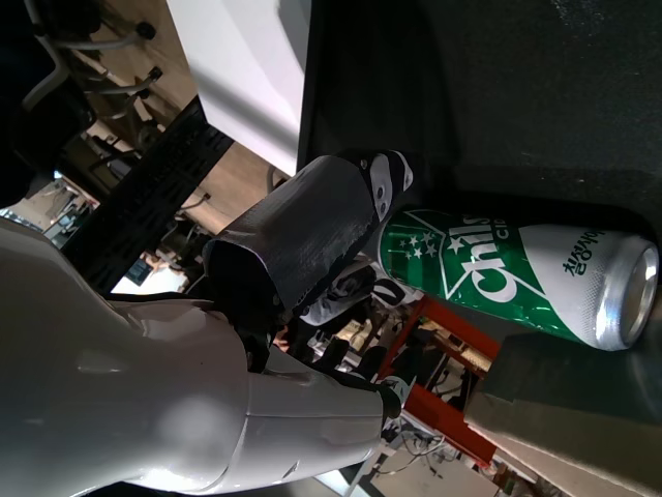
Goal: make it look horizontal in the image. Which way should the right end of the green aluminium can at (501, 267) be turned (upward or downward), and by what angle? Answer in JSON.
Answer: {"turn": "up", "degrees": 12}
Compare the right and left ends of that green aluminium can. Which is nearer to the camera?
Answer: Right.
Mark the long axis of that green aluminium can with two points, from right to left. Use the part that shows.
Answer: (654, 298) and (379, 242)
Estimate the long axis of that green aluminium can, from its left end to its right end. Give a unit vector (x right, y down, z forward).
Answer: (0.64, 0.16, -0.75)
